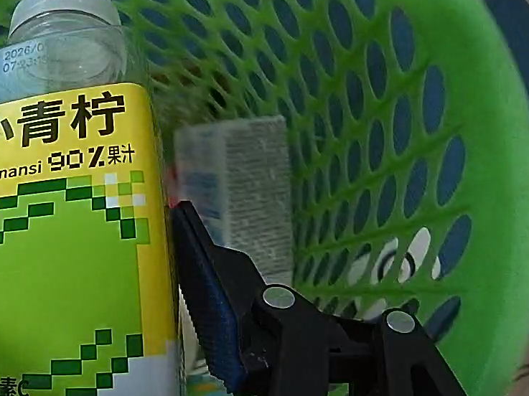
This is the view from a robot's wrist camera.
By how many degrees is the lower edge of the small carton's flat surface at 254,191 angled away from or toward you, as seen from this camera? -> 2 deg away from me
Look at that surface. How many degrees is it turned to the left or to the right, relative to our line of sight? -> 28 deg to the right
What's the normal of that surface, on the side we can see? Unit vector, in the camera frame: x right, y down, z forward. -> x=0.49, y=0.04, z=-0.87
